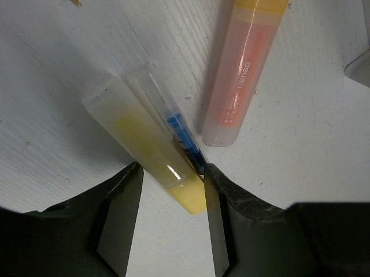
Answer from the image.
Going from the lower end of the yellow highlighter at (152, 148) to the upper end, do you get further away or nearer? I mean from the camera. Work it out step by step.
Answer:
Ends: upper (97, 86); lower (206, 208)
Axis, lower to upper (right, down, forward): [-0.50, -0.67, -0.55]
Result: nearer
